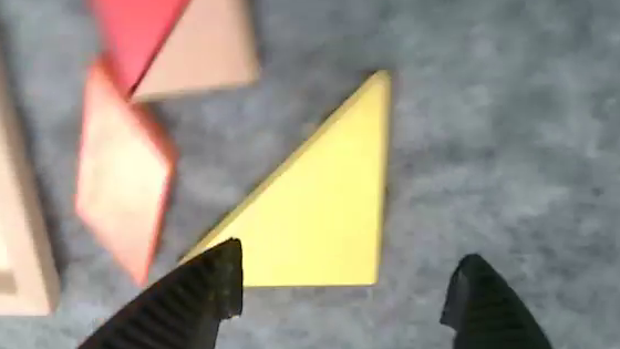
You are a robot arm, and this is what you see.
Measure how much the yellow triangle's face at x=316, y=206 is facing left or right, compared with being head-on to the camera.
Right by 3 degrees

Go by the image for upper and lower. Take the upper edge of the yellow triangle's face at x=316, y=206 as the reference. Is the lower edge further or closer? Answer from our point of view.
Further

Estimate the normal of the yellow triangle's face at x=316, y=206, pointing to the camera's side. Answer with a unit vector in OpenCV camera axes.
[0.03, 0.49, -0.87]

